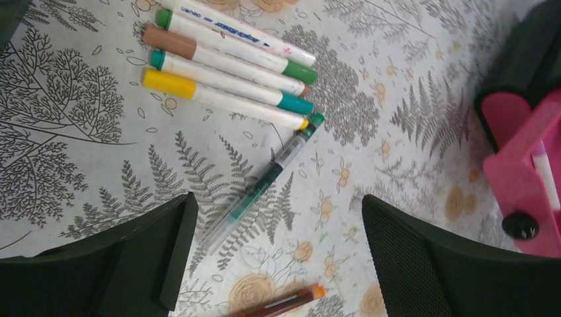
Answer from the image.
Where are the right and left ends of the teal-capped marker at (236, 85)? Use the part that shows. (312, 110) and (150, 57)
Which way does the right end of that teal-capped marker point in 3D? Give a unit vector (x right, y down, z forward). x=0.85, y=0.18, z=0.50
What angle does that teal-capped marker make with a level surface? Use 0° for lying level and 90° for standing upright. 0°
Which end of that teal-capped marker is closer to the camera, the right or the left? left
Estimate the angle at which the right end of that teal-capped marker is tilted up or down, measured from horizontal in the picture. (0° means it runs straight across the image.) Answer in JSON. {"direction": "down", "degrees": 18}
